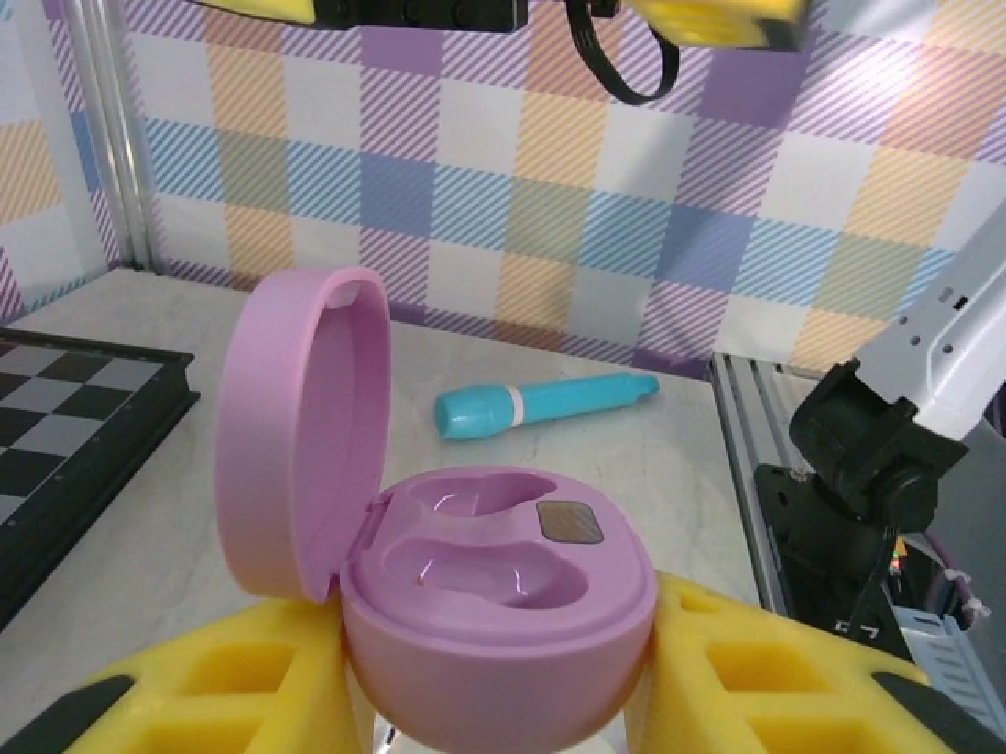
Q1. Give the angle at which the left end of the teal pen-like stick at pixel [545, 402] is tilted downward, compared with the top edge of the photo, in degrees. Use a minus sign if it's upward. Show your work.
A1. Ends: left [434, 418]; right [658, 384]
Result: 9

